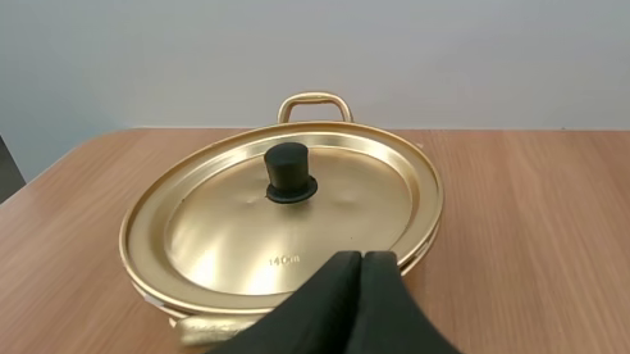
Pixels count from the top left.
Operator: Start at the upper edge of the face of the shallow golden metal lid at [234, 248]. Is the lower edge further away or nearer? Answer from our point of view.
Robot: Nearer
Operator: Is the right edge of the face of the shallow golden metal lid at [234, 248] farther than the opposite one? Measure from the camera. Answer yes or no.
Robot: No
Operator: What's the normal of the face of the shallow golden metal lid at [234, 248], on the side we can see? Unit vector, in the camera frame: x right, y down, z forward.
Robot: x=-0.18, y=-0.81, z=-0.56
